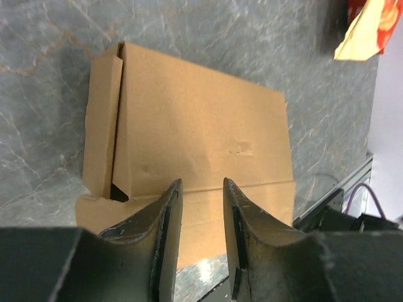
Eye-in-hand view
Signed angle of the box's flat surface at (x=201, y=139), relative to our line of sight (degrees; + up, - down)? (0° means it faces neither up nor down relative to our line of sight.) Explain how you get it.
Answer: Normal (right, down, forward): (0.64, -0.08, -0.76)
Result: 8
